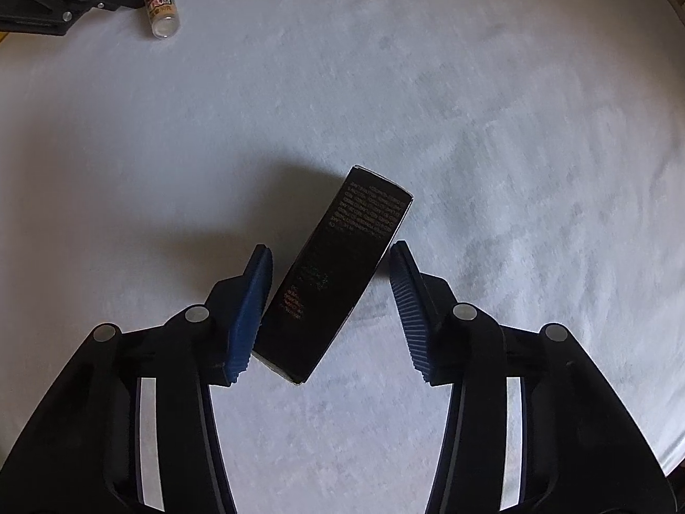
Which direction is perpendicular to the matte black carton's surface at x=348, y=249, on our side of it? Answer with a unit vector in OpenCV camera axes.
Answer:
x=-0.08, y=-0.01, z=-1.00
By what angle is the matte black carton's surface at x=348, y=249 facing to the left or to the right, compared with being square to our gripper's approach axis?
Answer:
Left by 8 deg.
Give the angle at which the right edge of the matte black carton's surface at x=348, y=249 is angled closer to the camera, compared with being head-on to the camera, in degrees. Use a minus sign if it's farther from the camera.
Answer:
4
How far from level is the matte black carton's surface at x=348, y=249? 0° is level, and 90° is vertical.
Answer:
1 deg.
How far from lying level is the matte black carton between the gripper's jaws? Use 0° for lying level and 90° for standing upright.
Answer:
1 deg.
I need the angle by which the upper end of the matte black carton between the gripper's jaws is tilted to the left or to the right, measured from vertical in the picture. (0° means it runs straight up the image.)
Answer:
Right by 30 deg.
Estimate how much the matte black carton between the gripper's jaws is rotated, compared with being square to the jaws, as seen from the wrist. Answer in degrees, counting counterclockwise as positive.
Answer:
-32
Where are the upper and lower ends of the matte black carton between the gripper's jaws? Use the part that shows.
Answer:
x=385, y=178 and x=274, y=372
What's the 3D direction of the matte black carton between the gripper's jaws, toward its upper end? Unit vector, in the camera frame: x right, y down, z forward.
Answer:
x=0.48, y=-0.88, z=0.01
